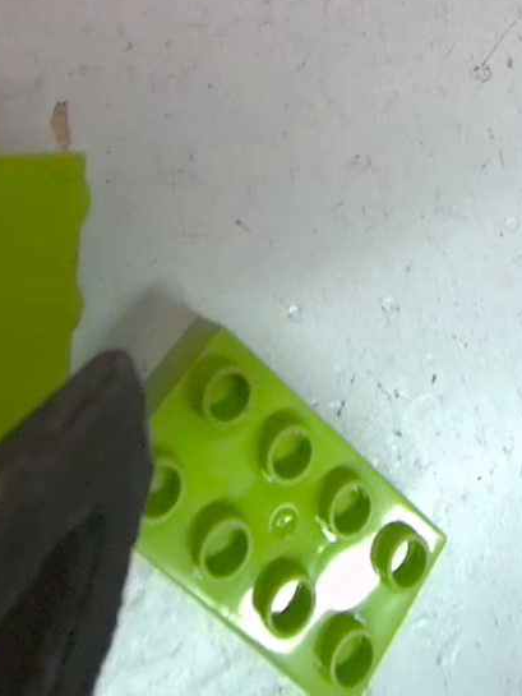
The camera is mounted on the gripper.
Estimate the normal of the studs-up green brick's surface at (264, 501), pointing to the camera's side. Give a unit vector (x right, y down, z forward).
x=0.28, y=0.15, z=-0.95
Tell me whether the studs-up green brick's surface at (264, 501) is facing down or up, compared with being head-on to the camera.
Down
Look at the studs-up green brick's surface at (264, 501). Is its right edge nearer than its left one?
No
